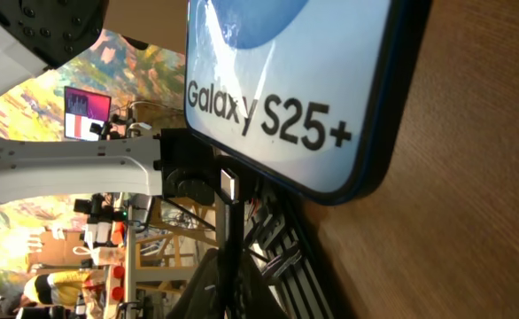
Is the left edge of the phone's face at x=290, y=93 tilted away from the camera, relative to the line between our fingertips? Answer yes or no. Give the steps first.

Normal (right, down, forward): (-0.78, 0.06, -0.62)
Line between the fingertips: (1.00, 0.01, 0.09)
Result: Yes.

